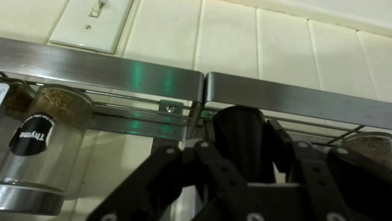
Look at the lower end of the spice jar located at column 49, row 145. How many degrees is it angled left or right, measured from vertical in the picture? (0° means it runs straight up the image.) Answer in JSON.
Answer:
{"direction": "left", "degrees": 21}
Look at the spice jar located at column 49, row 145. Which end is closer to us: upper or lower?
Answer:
The lower end
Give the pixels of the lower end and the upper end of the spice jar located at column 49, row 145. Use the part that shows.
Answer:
column 23, row 213 and column 71, row 87
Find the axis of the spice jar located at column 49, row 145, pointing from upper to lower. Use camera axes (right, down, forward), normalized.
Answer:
x=-0.03, y=0.86, z=-0.51
